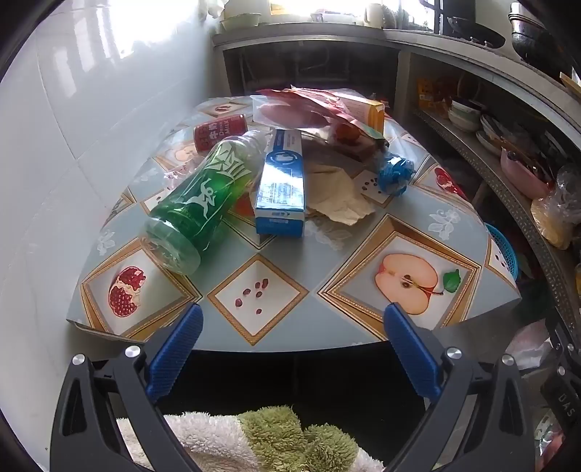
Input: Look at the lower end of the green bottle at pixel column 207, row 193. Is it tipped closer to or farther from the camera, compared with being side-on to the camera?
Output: Closer to the camera.
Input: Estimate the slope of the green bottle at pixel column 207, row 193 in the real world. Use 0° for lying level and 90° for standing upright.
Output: 2°.
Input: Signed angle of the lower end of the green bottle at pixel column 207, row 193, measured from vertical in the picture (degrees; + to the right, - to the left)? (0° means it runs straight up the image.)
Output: -38
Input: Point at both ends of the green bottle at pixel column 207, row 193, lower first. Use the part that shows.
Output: column 159, row 262 and column 263, row 129
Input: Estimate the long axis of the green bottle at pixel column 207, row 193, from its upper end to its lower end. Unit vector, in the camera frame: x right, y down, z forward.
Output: x=-0.28, y=0.75, z=-0.60
